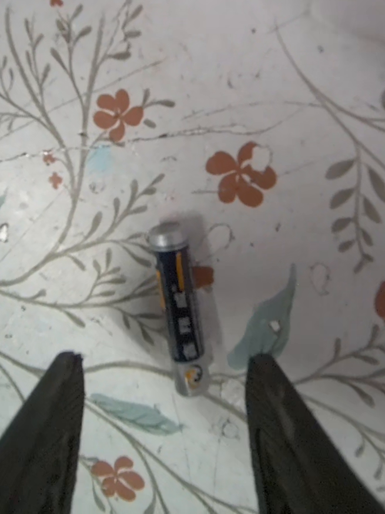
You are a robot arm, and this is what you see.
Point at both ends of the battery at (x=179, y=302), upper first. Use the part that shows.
(x=167, y=221) and (x=193, y=394)
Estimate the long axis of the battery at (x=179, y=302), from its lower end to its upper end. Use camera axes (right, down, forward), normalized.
x=-0.14, y=-0.91, z=-0.39
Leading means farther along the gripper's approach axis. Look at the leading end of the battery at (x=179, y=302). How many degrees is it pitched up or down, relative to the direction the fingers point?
72 degrees up
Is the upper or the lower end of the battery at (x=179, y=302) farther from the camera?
the lower end
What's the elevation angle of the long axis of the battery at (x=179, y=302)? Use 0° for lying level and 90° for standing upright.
1 degree
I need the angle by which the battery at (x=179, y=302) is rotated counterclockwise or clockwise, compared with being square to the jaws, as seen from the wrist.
9 degrees counterclockwise
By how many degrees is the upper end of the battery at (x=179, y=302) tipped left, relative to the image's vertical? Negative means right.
9
